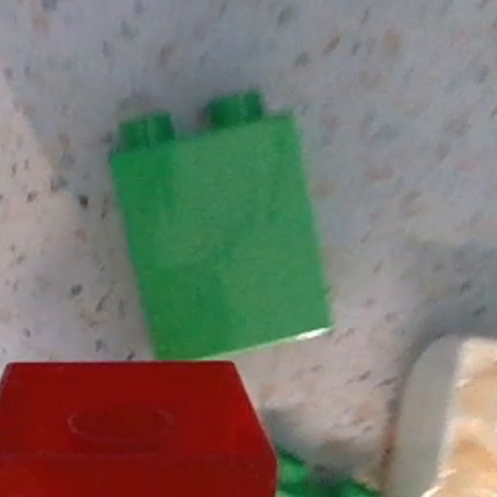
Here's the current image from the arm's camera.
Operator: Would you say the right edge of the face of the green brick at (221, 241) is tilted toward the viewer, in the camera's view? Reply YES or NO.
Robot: NO
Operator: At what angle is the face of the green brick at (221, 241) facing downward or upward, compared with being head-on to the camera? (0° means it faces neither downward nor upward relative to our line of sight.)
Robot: downward by 6°
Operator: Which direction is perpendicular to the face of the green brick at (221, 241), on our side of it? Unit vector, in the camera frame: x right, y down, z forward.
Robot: (0.19, 0.12, -0.97)
